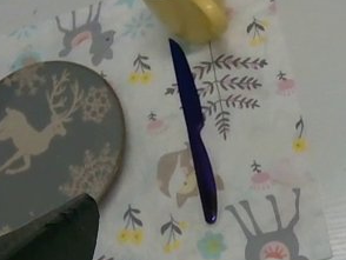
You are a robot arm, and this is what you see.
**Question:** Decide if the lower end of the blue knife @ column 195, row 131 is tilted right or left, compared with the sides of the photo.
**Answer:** right

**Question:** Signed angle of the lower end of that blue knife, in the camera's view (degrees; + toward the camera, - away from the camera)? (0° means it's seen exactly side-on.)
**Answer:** 26

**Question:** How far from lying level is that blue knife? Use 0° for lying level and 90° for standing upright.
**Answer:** 1 degree

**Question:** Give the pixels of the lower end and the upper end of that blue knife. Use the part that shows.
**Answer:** column 214, row 223 and column 177, row 38

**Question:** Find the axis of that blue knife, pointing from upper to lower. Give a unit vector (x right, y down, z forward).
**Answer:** x=0.16, y=0.89, z=-0.44

